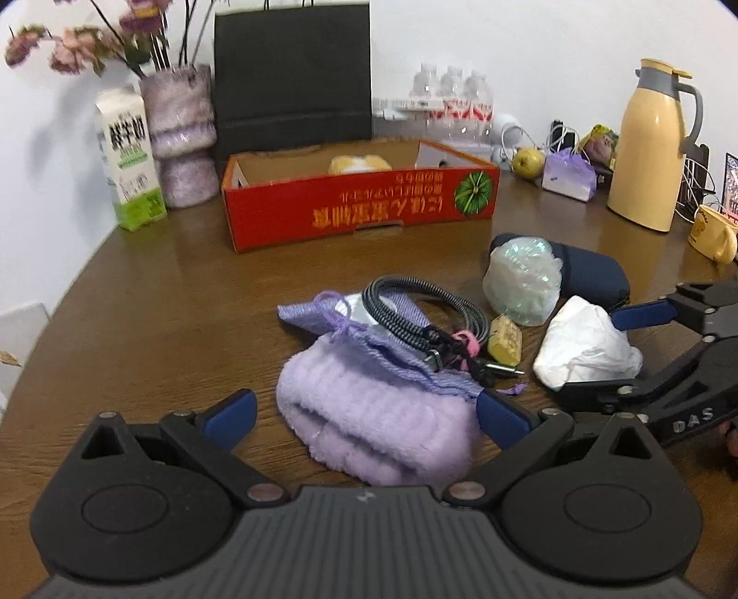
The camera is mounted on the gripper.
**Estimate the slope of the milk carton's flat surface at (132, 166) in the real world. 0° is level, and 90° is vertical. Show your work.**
Normal (right, down, forward): x=0.82, y=0.30, z=-0.48
Up: x=-0.01, y=-0.82, z=-0.57
Result: 89°

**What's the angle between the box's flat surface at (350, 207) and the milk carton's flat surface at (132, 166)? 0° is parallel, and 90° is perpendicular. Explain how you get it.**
Normal (right, down, forward): x=0.32, y=0.58, z=-0.75
Other normal: x=0.82, y=0.30, z=-0.48
Result: 37°

